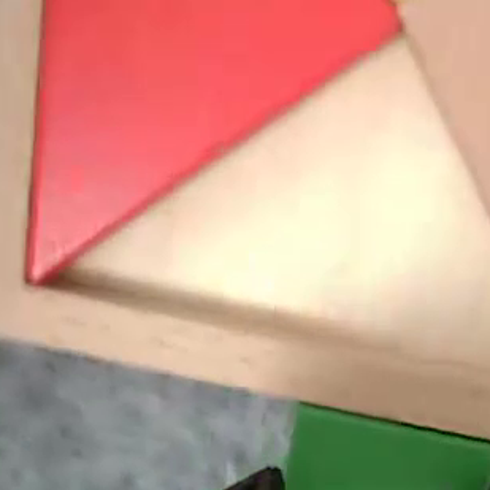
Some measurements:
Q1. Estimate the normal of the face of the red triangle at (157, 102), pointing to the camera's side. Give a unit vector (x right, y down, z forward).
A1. (-0.14, 0.16, -0.98)

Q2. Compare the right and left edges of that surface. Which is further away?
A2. left

